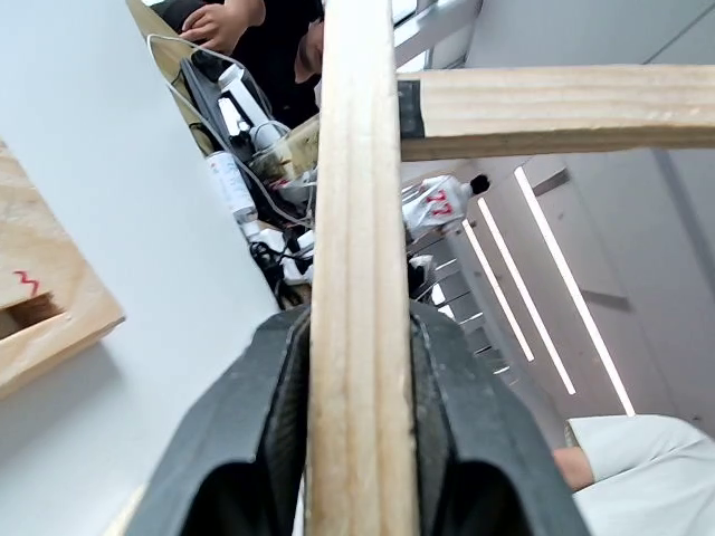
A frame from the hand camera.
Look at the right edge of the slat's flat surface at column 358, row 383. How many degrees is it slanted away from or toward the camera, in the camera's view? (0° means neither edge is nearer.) Toward by 1 degree
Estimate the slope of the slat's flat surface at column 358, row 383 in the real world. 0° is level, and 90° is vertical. 74 degrees
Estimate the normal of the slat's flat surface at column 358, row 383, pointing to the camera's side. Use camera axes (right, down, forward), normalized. x=-0.02, y=-0.36, z=-0.93
